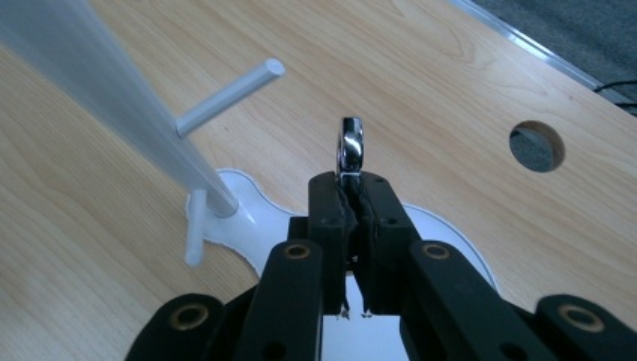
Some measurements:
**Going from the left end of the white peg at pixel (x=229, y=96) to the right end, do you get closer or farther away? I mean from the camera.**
Closer.

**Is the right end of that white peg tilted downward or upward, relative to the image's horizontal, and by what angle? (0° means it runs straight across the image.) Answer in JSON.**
{"direction": "up", "degrees": 33}

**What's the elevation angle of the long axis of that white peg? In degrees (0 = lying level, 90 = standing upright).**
31°.

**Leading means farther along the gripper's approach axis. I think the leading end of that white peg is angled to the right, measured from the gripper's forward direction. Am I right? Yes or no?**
No.

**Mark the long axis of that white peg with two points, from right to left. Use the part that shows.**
(x=281, y=63) and (x=176, y=130)

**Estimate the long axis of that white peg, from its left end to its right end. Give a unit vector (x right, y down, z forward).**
(0.84, -0.36, -0.40)

